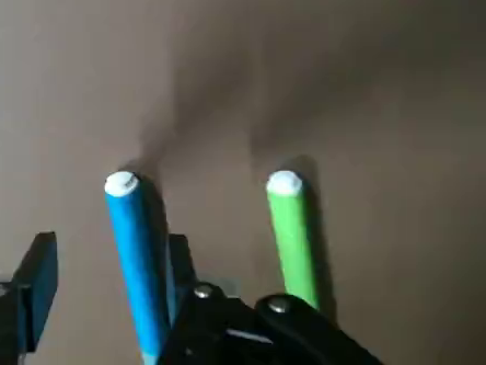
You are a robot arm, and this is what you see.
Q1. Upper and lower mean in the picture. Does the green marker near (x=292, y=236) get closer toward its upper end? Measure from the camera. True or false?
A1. True.

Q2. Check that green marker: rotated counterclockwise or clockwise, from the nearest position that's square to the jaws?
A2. Counterclockwise.

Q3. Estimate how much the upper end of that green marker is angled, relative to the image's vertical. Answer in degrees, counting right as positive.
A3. -9

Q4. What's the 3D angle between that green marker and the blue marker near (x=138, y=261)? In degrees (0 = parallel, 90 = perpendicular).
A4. 5°.

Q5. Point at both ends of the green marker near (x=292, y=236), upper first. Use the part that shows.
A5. (x=282, y=171) and (x=303, y=308)

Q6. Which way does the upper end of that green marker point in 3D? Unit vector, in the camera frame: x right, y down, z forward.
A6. [-0.15, -0.85, -0.51]

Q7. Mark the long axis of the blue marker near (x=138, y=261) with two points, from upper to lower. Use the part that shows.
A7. (x=120, y=171) and (x=157, y=363)

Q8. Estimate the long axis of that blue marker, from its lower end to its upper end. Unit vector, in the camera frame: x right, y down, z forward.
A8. [-0.06, -0.87, -0.50]

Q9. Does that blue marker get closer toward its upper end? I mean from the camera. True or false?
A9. True.

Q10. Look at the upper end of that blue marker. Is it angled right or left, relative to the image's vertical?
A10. Left.

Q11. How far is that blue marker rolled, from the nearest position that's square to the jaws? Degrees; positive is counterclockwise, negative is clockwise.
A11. 9

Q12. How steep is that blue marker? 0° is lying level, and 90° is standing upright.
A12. 0°.

